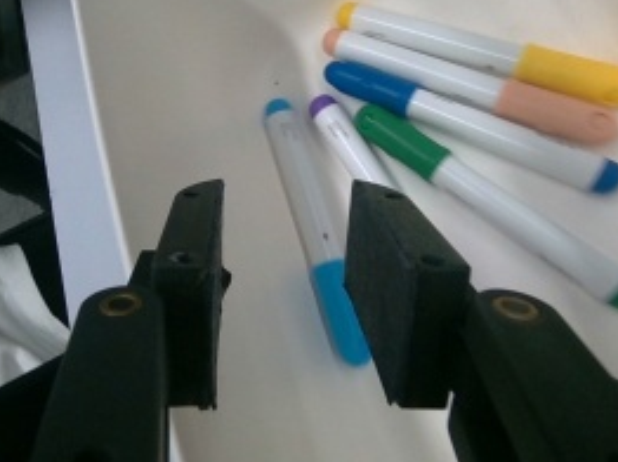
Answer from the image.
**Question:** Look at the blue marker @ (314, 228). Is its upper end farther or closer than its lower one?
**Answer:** farther

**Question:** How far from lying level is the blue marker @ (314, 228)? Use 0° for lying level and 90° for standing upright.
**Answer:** 6°

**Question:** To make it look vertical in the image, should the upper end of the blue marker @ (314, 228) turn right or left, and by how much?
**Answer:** turn it right by 17°

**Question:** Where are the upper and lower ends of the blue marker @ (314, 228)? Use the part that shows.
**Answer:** (276, 99) and (355, 366)

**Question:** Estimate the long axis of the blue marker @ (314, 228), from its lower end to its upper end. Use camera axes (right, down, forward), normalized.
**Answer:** (-0.26, -0.92, 0.28)

